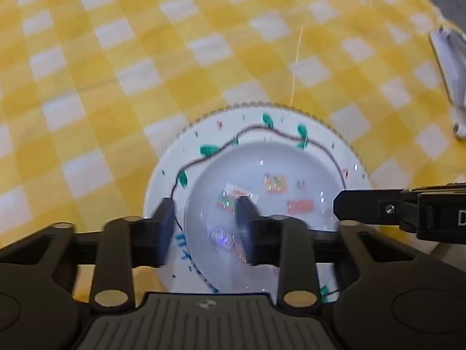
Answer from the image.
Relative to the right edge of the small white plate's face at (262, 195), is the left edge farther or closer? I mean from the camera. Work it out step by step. Normal (right, down, forward): (0.16, -0.39, -0.91)
Result: closer
